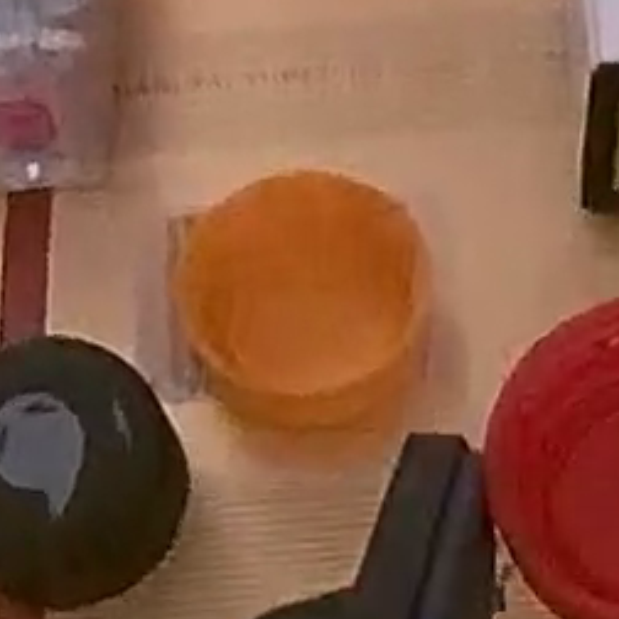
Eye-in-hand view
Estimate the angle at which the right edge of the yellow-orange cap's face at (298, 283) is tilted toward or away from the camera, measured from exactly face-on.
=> 1 degree toward
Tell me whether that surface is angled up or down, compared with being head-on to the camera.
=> up
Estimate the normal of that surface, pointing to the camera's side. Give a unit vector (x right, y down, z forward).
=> [-0.01, -0.31, -0.95]
